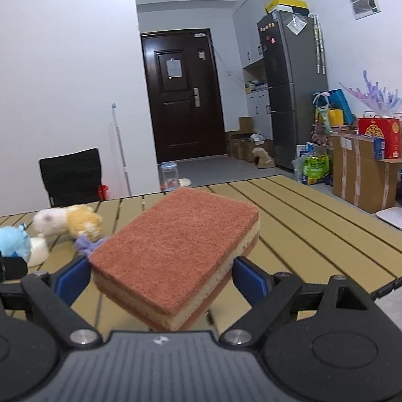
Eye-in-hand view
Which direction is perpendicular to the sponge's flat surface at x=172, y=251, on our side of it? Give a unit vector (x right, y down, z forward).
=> (-0.05, -0.80, -0.59)
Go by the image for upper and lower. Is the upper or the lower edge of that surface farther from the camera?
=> the upper edge
